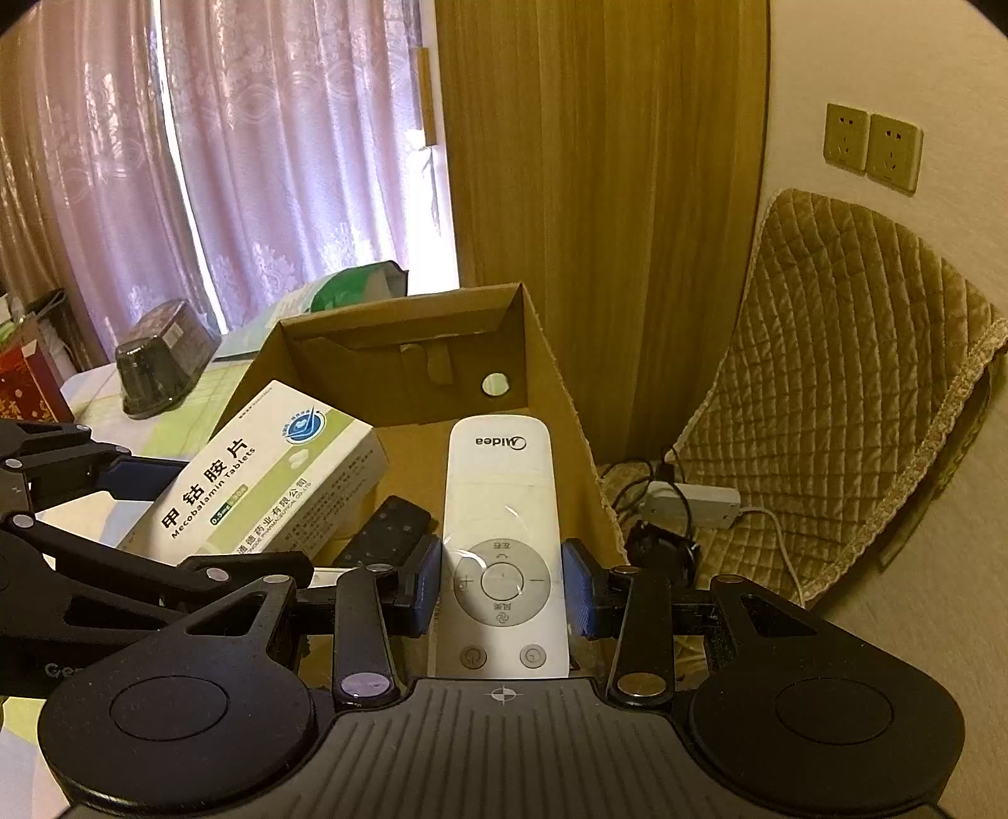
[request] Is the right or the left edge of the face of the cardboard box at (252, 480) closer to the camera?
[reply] Right
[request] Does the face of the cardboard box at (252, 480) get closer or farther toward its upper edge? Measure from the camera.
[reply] Farther
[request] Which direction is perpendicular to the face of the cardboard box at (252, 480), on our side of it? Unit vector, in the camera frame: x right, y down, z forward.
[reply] [-0.10, -0.69, -0.71]
